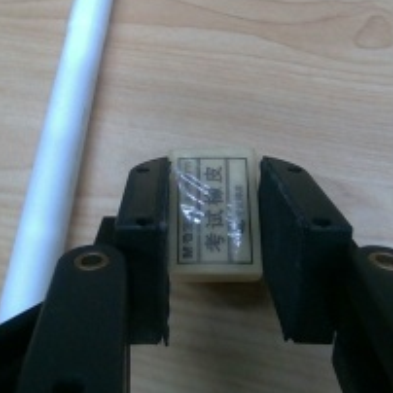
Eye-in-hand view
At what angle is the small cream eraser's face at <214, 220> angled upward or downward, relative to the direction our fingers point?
39° upward
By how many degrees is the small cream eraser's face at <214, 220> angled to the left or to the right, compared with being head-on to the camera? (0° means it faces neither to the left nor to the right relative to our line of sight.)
4° to the right
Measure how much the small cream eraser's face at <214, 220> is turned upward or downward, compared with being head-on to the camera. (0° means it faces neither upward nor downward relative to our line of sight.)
15° upward
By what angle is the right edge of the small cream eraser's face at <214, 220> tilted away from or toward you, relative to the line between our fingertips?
2° toward me
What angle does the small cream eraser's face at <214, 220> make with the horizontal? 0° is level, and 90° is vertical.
4°
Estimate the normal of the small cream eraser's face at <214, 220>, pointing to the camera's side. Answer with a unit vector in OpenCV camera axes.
[0.02, -0.31, -0.95]
